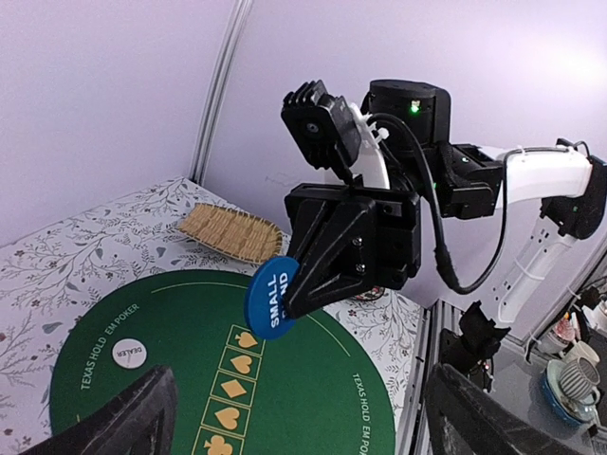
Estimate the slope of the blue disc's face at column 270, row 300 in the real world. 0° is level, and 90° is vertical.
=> 63°
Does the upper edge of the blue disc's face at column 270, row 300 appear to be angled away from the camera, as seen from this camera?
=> no
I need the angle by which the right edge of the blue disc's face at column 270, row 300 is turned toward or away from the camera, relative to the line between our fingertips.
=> 52° away
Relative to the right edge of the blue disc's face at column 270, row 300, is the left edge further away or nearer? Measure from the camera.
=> nearer
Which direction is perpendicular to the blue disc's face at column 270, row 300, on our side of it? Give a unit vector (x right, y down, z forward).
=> [0.79, 0.10, -0.61]
